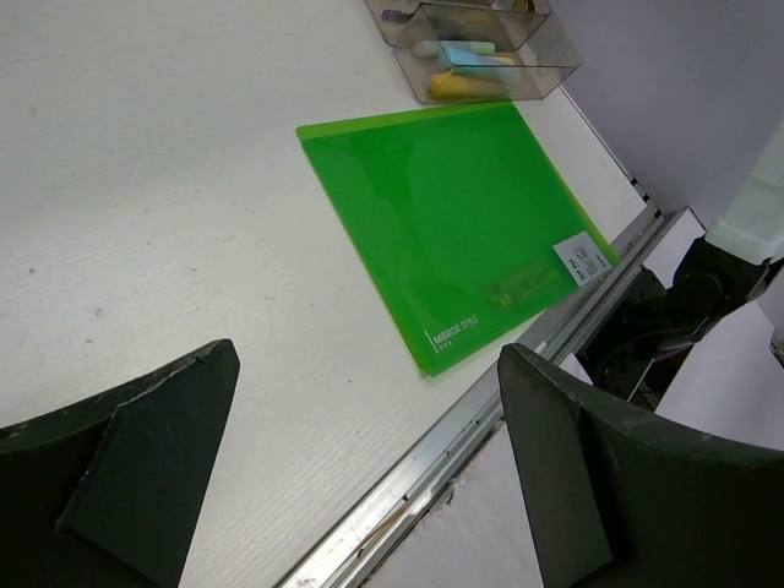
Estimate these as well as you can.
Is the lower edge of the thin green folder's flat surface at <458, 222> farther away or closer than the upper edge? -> Closer
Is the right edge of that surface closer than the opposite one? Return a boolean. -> False
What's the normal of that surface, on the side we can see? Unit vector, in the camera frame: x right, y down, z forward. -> (0.45, -0.38, -0.81)
